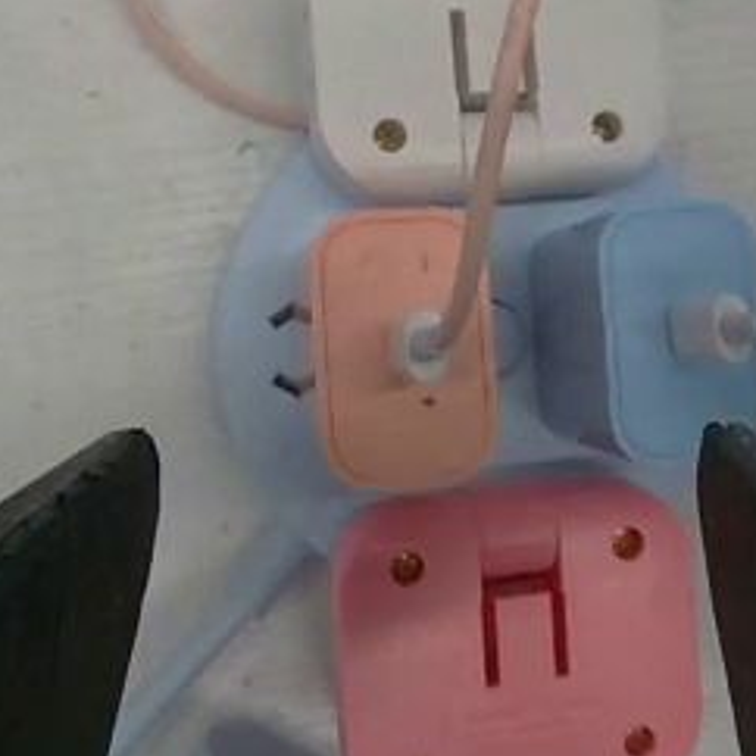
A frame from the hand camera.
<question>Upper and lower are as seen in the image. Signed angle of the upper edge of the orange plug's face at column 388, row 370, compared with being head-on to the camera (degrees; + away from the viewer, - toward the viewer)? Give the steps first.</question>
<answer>Normal (right, down, forward): x=0.14, y=0.03, z=-0.99
Result: -2</answer>
